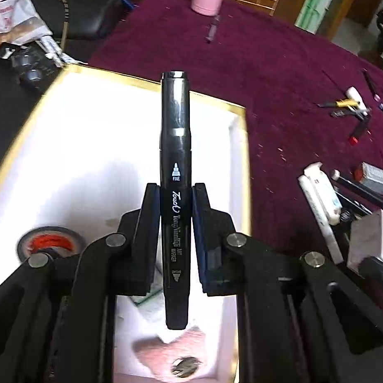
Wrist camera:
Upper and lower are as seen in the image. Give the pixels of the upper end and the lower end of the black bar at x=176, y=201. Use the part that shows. x=175, y=71 and x=176, y=329
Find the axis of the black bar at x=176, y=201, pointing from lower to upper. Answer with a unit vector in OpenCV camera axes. (0.00, -0.97, -0.23)
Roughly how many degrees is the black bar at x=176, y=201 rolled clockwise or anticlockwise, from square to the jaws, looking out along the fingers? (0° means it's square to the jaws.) 1° anticlockwise
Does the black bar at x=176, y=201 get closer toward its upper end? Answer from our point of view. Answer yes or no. yes
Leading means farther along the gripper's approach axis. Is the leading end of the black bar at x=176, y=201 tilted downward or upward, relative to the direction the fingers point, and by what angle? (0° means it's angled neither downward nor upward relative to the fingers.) 73° up
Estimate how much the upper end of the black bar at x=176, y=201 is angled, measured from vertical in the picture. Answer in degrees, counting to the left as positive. 0
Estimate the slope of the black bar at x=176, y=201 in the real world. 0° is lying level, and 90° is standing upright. 39°
